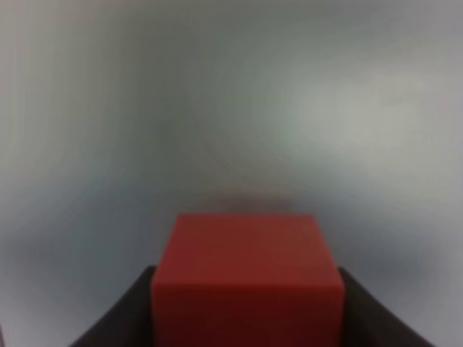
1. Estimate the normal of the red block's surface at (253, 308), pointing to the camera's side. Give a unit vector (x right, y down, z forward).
x=0.00, y=0.21, z=-0.98
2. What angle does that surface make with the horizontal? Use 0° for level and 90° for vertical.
6 degrees
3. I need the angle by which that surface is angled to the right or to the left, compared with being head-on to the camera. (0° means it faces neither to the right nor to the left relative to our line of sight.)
3 degrees to the right
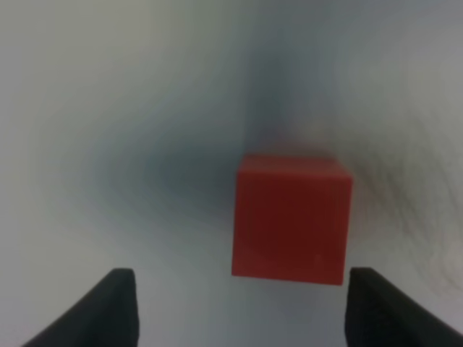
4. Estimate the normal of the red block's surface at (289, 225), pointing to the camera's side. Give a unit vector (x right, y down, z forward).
x=-0.10, y=0.14, z=-0.98
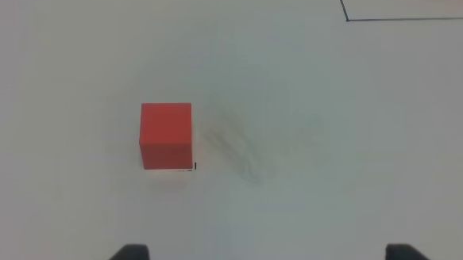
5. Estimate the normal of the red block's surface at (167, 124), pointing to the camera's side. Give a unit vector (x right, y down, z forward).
x=0.03, y=-0.60, z=-0.80
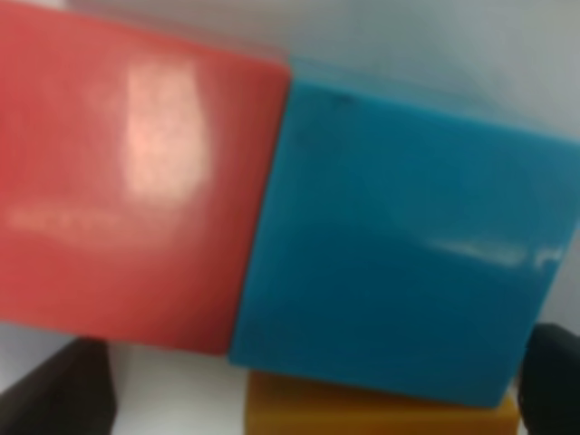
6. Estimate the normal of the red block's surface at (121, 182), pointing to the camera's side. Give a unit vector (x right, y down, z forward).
x=0.03, y=0.31, z=-0.95
